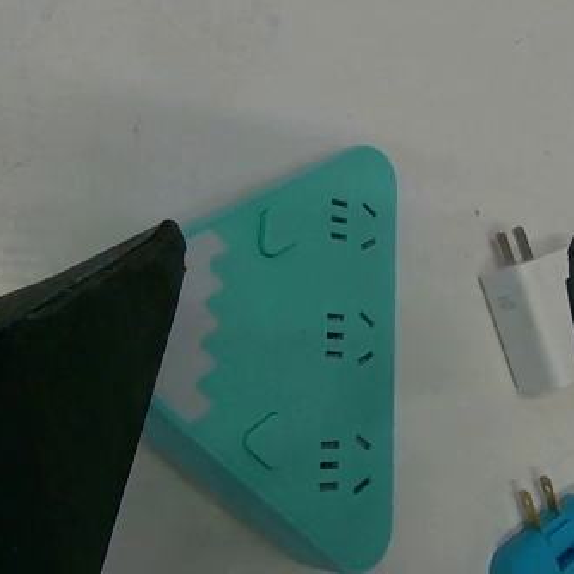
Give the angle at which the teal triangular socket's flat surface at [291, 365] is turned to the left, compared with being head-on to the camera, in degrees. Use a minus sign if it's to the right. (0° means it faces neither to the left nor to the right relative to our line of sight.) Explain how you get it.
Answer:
Normal (right, down, forward): x=0.55, y=-0.11, z=-0.83
Result: -34
